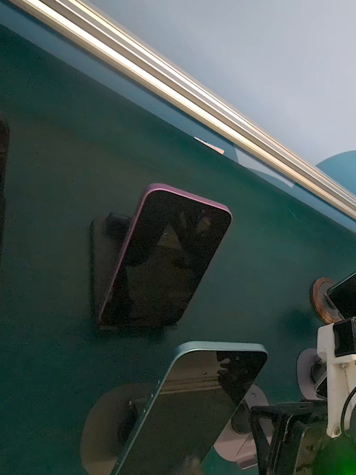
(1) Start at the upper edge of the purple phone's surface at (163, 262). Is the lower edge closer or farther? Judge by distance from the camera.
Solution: Farther.
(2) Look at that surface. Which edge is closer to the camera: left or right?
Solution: Left.
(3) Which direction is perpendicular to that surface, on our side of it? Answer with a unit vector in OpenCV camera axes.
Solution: (0.15, 0.62, -0.77)
